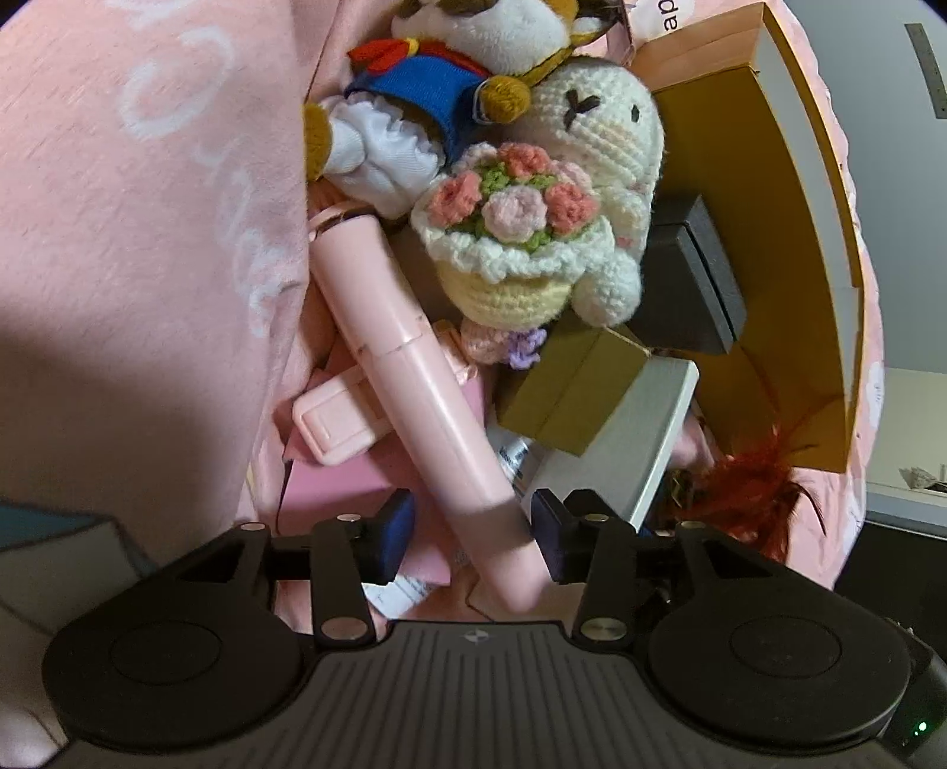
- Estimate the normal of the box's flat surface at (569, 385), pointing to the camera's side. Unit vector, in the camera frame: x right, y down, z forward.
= [0.12, 0.51, -0.85]
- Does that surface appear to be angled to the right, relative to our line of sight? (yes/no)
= yes
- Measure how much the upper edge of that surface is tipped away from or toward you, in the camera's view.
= toward by 33°
